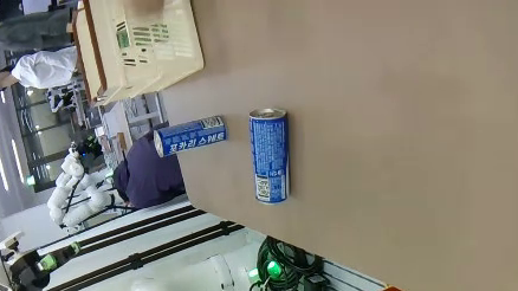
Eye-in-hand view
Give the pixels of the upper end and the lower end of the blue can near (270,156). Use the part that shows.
(266,108) and (275,203)
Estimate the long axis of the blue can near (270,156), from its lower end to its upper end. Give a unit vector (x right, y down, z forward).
(-0.10, -0.94, -0.31)
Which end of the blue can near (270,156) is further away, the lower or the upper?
The lower end.
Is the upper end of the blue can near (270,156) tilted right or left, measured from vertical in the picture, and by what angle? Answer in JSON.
{"direction": "left", "degrees": 6}
